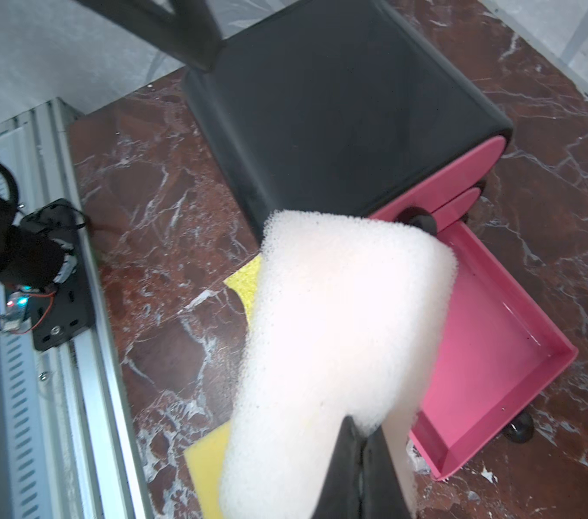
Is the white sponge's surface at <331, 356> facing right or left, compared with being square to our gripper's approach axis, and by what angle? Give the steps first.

Normal (right, down, forward): x=-0.52, y=-0.14, z=-0.84
Fingers: x=0.20, y=-0.44, z=0.88
Result: left by 23°

